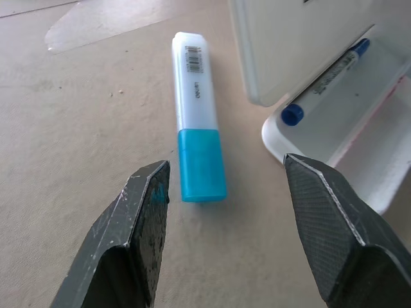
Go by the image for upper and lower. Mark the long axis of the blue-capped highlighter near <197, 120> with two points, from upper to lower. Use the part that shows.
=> <187, 31> and <205, 201>
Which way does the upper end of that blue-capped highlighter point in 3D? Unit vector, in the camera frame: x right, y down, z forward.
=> x=-0.10, y=-0.89, z=0.45
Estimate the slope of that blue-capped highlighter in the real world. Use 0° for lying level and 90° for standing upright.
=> 2°.
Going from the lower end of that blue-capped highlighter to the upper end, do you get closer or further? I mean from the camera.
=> Further.
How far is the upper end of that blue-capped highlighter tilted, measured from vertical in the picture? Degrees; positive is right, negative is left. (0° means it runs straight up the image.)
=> -6
